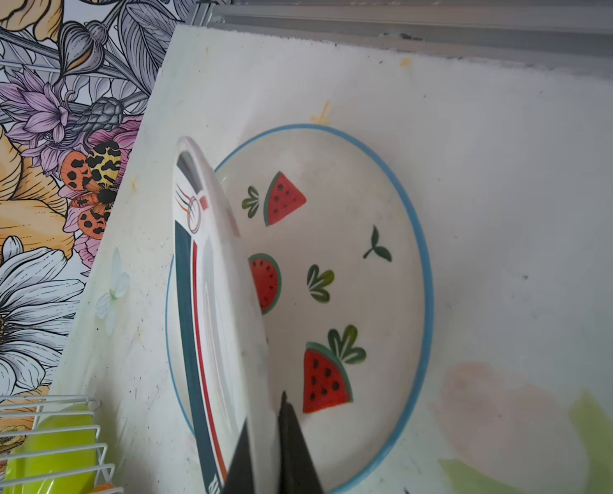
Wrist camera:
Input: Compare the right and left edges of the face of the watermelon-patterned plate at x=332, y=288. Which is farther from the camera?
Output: the left edge
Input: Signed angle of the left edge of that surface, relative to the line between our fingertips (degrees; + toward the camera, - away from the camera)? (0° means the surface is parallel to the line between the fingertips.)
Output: -40
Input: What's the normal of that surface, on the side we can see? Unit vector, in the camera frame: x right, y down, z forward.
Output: [-0.53, -0.19, -0.82]
